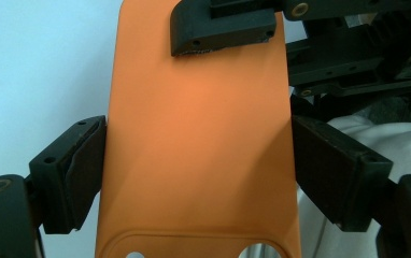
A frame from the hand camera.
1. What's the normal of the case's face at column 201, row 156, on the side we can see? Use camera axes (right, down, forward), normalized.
x=0.12, y=-0.21, z=-0.97
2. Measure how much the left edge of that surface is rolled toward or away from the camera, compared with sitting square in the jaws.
2° toward
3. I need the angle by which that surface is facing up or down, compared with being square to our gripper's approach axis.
30° up
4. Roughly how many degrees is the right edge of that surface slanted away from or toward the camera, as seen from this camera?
6° away
